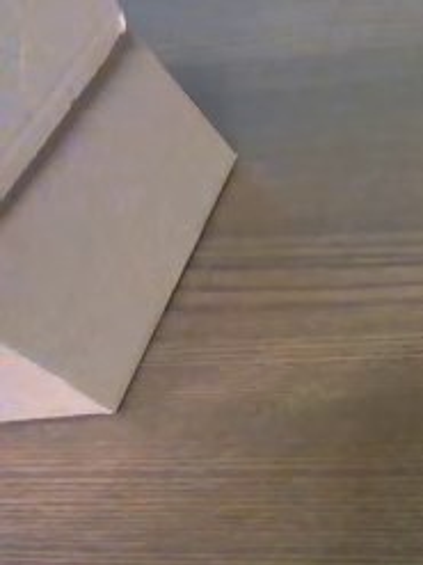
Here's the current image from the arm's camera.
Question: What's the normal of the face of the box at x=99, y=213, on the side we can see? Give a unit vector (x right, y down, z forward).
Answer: (0.82, -0.06, -0.57)

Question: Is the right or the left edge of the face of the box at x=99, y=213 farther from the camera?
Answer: Right.

